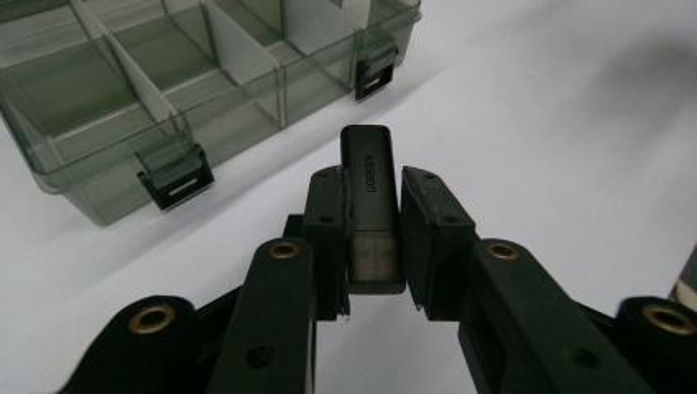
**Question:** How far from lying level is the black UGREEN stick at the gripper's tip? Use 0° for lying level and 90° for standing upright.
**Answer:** 1°

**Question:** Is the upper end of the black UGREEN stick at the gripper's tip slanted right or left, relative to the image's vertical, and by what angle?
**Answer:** left by 6°

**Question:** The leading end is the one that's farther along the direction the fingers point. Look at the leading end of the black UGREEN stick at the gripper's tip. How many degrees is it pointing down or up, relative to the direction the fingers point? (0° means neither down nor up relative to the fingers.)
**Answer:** up by 40°

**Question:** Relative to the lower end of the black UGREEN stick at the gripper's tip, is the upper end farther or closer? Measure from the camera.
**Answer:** farther

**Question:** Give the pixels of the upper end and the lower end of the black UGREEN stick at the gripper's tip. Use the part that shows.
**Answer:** (361, 124) and (380, 294)

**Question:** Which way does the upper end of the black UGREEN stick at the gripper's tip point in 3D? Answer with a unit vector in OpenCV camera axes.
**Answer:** x=-0.06, y=-0.84, z=0.54

